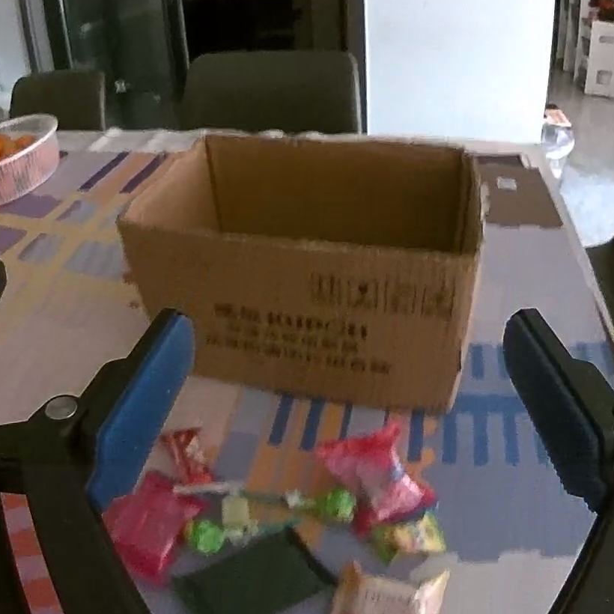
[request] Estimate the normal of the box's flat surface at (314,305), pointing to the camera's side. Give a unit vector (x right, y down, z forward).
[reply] x=-0.27, y=0.69, z=-0.67
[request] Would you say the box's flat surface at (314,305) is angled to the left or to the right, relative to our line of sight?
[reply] Left.
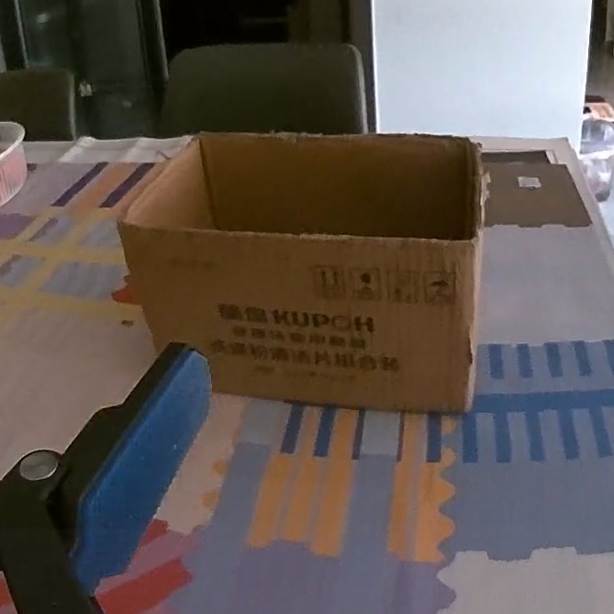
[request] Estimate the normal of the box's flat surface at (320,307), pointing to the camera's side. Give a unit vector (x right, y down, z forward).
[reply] x=-0.25, y=0.65, z=-0.72
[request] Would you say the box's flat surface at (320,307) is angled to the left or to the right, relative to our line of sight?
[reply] Left.
